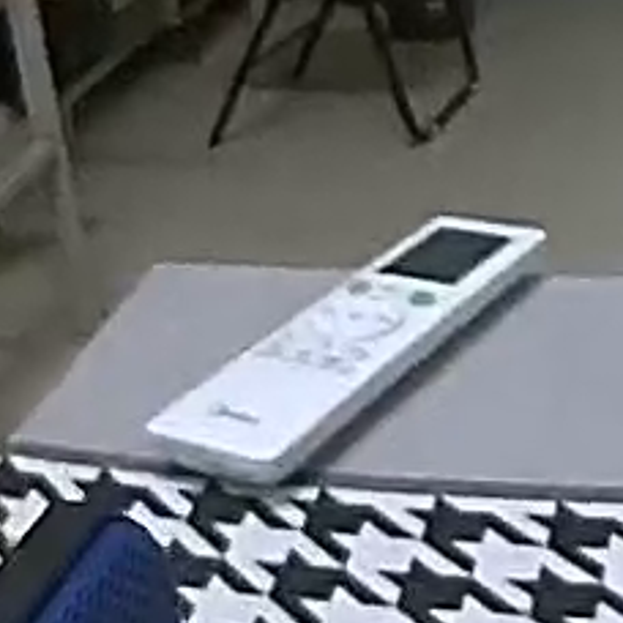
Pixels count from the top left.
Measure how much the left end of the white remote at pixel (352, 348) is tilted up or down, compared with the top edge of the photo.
36° down.
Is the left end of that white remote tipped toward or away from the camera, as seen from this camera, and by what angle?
47° toward.
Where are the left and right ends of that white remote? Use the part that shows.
(173, 478) and (533, 218)
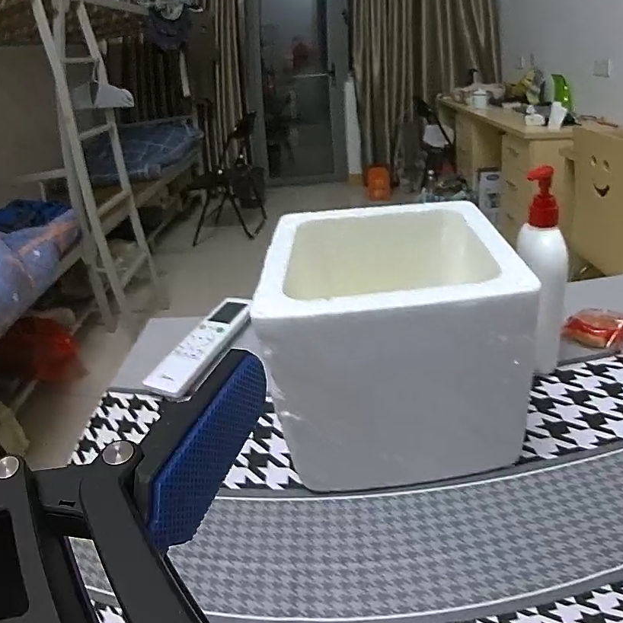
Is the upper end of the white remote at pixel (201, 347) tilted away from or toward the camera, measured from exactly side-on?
Away.
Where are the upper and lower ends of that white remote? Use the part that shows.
(248, 297) and (156, 398)
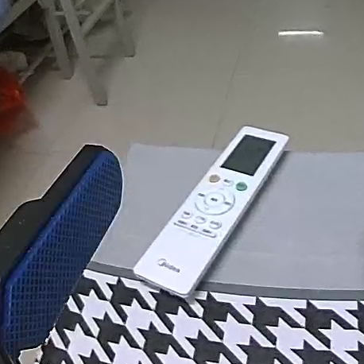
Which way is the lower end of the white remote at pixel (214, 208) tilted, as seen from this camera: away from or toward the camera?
Toward.
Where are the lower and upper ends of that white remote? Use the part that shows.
(155, 289) and (272, 125)
